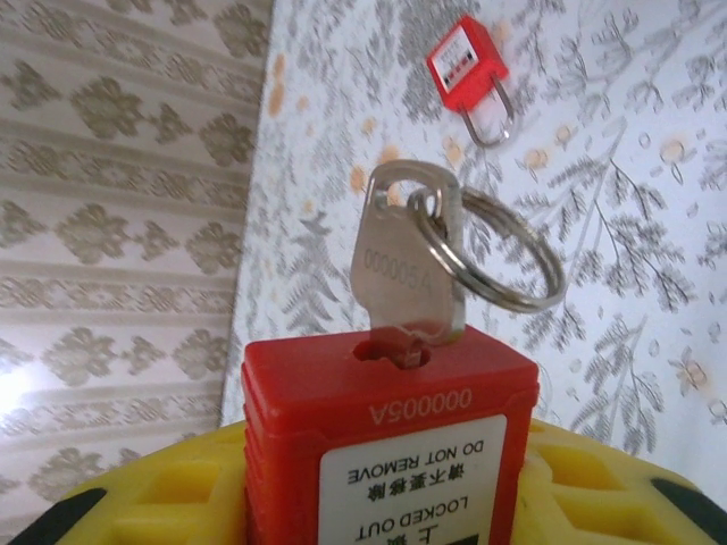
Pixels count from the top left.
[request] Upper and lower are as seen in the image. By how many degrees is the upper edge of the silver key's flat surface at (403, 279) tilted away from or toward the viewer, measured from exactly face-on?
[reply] away from the viewer by 6 deg
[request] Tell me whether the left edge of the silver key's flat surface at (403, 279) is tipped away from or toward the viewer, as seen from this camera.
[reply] away from the viewer
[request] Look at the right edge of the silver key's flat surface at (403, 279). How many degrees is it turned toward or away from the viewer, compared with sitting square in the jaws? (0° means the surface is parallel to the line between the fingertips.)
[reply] toward the viewer by 49 deg
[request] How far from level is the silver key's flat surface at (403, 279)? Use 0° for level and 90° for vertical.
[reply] 1 deg
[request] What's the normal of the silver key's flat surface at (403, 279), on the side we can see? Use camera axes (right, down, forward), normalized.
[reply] [-0.77, -0.09, -0.63]
